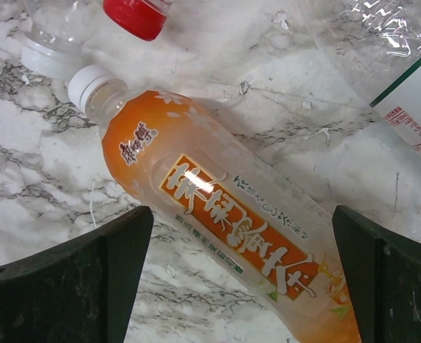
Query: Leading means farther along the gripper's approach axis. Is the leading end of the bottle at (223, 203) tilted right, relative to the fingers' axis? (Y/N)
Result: N
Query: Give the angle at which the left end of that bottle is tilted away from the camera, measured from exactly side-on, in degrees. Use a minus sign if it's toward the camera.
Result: 8
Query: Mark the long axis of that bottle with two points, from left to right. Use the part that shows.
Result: (81, 69) and (364, 334)
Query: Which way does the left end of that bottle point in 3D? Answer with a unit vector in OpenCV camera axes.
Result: [-0.72, -0.67, 0.19]
